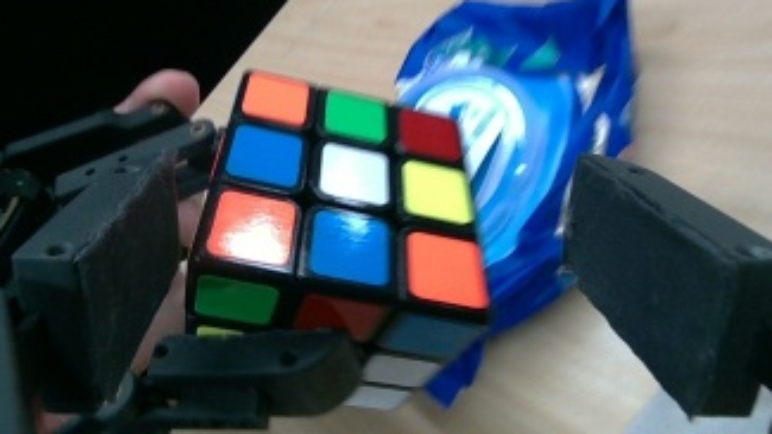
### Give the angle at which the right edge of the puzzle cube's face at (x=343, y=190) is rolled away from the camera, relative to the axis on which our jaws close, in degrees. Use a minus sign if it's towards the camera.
12

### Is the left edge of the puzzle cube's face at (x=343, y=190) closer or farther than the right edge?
Closer.

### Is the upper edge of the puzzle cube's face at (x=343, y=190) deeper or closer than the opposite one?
Deeper.

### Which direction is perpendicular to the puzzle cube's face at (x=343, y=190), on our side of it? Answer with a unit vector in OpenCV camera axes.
(0.30, -0.57, -0.77)

